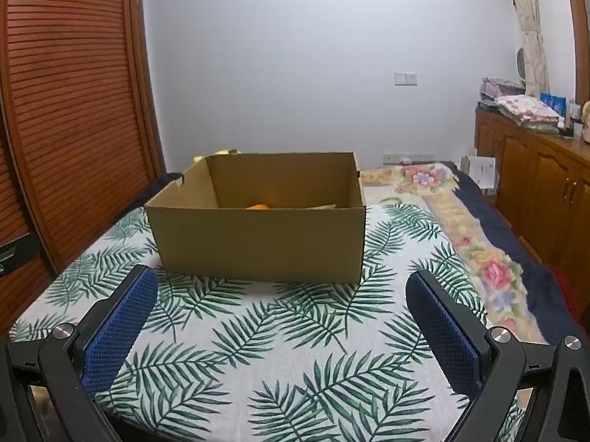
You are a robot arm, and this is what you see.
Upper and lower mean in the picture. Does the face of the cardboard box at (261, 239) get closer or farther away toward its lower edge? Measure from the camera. Farther away
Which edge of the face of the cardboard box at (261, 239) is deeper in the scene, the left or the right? Left
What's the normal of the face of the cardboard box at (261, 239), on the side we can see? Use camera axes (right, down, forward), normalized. [-0.12, 0.53, -0.84]
